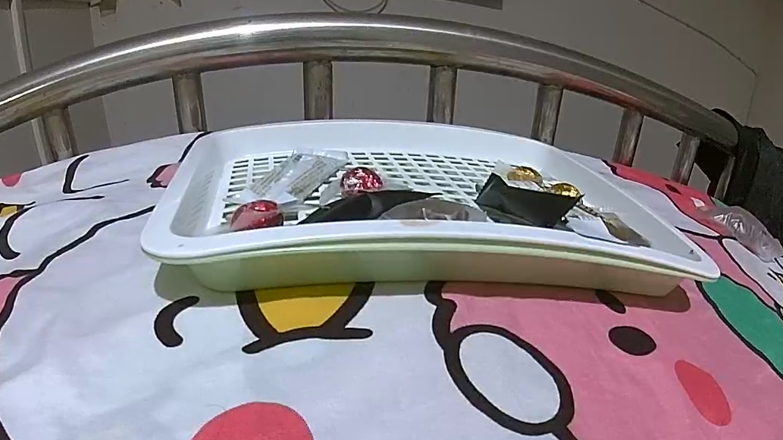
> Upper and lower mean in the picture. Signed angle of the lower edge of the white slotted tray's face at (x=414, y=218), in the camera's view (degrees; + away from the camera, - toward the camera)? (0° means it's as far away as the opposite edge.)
-73
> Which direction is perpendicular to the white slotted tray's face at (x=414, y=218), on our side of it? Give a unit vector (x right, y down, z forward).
[0.05, -0.95, -0.29]
